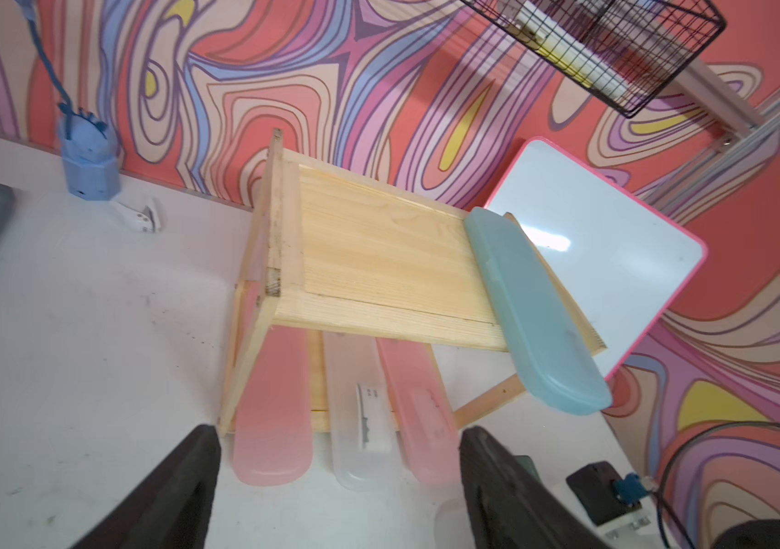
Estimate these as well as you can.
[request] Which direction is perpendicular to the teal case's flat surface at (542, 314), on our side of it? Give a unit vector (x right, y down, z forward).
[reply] (0.45, -0.64, -0.62)
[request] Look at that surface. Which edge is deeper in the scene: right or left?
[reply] The right edge.
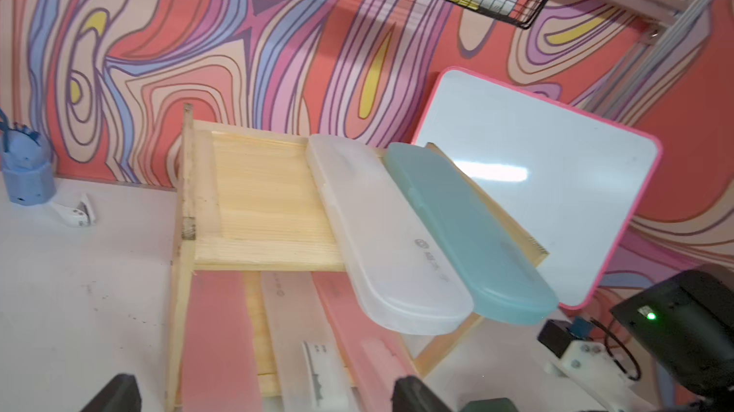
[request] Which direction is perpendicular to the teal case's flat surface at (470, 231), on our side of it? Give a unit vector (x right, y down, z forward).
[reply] (0.36, -0.78, -0.51)
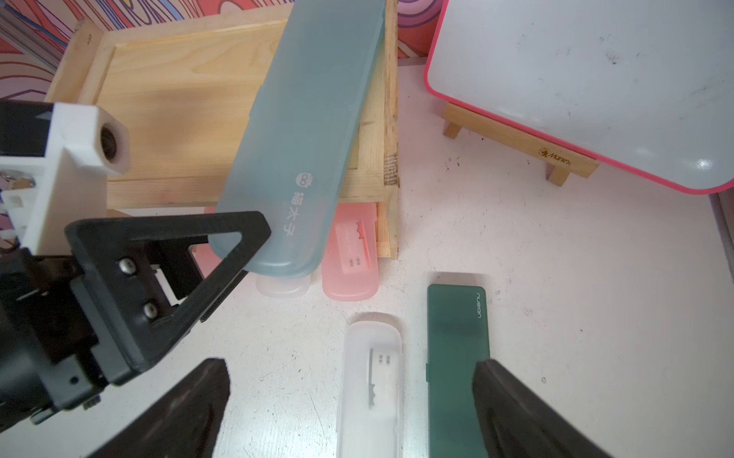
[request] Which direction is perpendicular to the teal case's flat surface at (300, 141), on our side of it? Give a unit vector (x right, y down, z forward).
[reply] (-0.05, -0.29, -0.96)
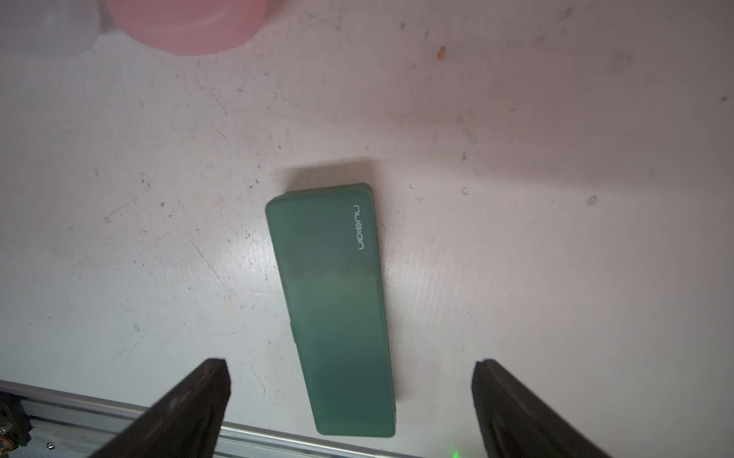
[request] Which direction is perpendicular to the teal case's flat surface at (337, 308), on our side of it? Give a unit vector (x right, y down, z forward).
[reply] (-0.03, 0.32, -0.95)
